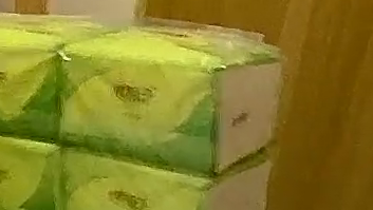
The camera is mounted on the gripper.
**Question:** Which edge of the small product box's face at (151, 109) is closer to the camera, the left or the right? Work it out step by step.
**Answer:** Normal (right, down, forward): x=-0.52, y=0.20, z=-0.83
Result: the right edge

